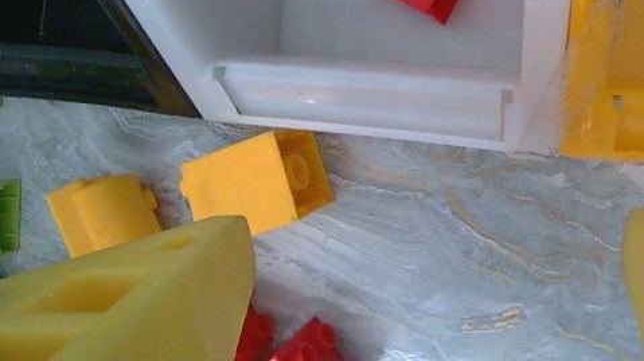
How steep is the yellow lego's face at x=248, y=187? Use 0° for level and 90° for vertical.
1°
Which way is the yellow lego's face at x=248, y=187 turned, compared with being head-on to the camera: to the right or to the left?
To the left
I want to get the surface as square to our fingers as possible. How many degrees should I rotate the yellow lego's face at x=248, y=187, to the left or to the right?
Turn it to the right by 13°
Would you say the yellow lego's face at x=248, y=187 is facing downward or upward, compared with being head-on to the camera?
Downward
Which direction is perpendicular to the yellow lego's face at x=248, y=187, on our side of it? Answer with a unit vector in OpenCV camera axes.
[-0.39, 0.16, -0.91]
